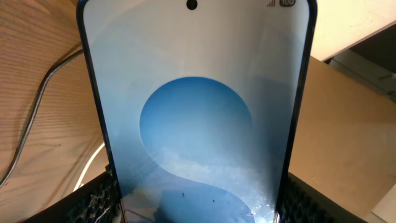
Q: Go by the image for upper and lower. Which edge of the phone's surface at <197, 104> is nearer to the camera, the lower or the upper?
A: upper
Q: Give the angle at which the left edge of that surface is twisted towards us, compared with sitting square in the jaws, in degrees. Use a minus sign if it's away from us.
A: -4
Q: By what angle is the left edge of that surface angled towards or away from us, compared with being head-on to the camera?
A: away by 5 degrees
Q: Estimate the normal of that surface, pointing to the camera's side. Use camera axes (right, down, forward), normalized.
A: x=-0.08, y=0.36, z=-0.93
